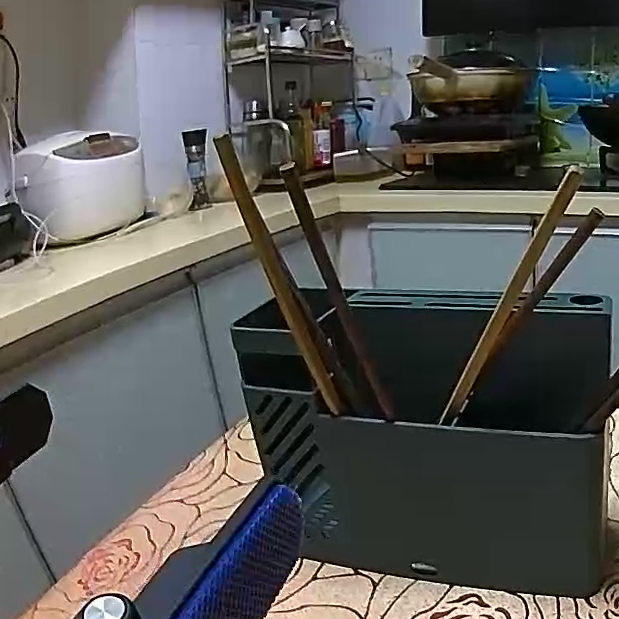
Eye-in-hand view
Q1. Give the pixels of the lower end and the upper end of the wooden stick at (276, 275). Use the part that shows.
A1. (343, 413) and (219, 134)

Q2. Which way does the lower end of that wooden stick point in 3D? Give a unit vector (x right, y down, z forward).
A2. (0.36, 0.78, 0.51)

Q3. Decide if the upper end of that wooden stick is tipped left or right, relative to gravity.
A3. left

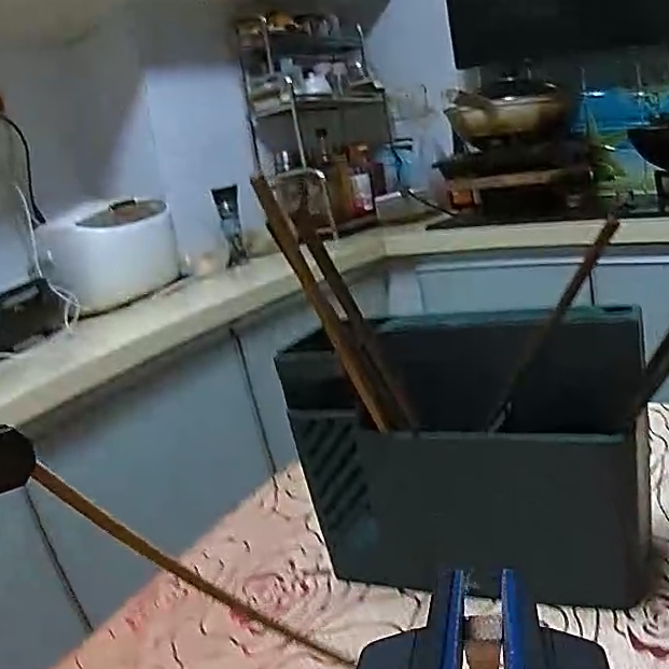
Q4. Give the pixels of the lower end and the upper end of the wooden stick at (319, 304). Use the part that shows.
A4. (387, 431) and (254, 176)

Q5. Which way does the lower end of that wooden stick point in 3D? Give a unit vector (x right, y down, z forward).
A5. (0.42, 0.78, 0.46)

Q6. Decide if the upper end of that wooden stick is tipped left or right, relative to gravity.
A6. left

